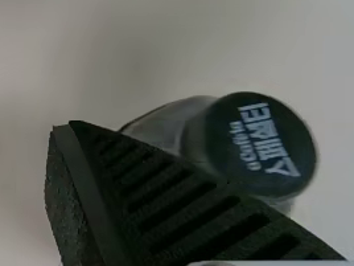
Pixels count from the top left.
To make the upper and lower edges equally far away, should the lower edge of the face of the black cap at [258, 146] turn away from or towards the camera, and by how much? turn it away from the camera by 18°
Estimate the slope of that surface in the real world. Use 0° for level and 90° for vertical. 5°
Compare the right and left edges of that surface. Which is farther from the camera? the right edge
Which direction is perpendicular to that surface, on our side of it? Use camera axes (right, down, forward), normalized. x=0.30, y=-0.30, z=-0.91
